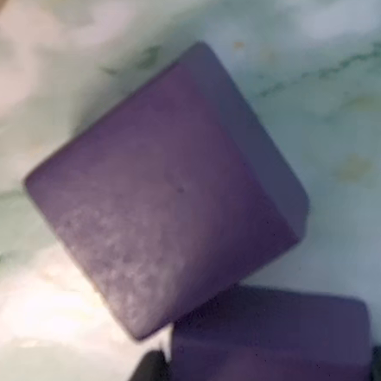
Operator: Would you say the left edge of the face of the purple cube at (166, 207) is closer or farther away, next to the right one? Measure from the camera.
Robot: Farther away.
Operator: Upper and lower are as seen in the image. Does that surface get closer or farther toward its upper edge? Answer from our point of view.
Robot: Closer.
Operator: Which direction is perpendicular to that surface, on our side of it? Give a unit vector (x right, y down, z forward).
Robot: [-0.21, 0.36, -0.91]
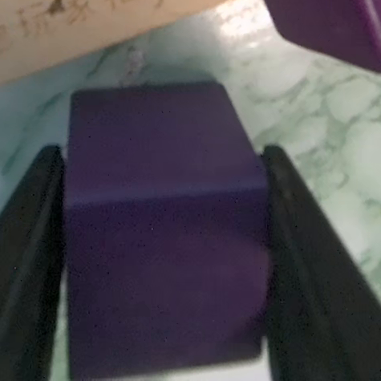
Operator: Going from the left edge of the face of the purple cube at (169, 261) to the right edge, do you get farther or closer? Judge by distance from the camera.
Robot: Farther.
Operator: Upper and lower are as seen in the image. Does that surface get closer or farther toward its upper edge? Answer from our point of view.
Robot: Closer.
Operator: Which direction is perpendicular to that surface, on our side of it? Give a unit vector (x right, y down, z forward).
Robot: [0.22, 0.53, -0.82]
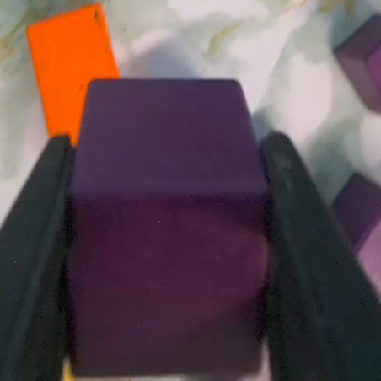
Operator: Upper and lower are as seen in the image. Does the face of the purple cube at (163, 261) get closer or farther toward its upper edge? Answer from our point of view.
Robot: Closer.
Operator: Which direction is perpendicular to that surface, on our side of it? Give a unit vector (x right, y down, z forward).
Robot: [0.10, 0.66, -0.74]
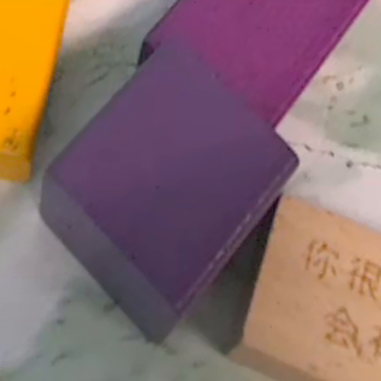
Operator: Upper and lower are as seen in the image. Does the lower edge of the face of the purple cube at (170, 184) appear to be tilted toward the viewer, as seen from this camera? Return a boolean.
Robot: True
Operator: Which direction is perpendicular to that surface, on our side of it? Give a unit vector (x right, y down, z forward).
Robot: [0.15, -0.24, -0.96]
